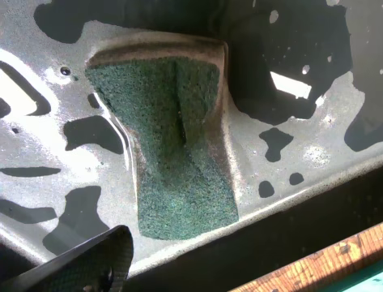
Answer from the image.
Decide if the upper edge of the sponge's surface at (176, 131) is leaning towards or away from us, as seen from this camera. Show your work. Normal (right, down, forward): (0.12, 0.48, -0.87)
Result: Towards
